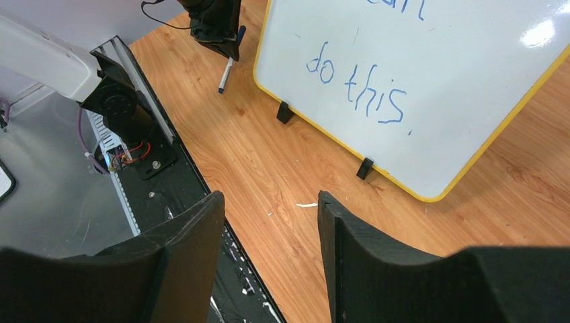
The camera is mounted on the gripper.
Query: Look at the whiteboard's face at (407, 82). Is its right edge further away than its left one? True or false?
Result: False
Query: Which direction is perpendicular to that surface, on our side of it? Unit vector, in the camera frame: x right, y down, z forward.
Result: (-0.66, 0.31, -0.69)
